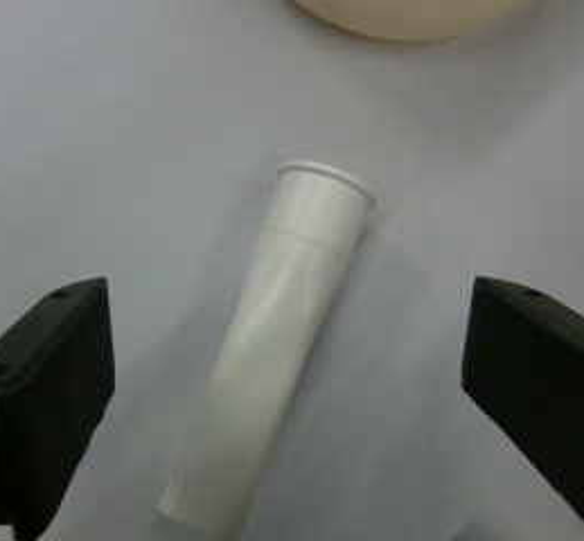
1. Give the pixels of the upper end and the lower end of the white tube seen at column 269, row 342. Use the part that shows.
column 337, row 169 and column 195, row 529
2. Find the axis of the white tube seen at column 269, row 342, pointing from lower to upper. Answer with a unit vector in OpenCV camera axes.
[0.36, -0.92, 0.12]
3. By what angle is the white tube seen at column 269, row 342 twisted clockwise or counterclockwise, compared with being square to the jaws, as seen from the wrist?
24 degrees clockwise
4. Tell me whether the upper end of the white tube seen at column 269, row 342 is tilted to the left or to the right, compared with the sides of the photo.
to the right
